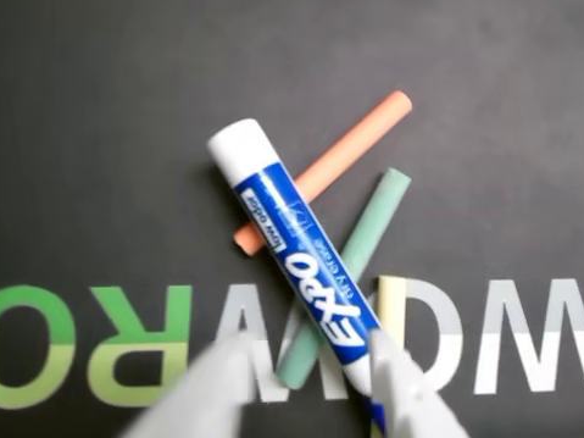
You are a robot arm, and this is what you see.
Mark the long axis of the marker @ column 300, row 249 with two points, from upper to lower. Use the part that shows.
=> column 226, row 127 and column 382, row 384
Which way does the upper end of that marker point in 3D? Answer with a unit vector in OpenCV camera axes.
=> x=-0.53, y=-0.85, z=0.03
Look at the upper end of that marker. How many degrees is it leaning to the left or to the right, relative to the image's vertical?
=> Left by 31 degrees.
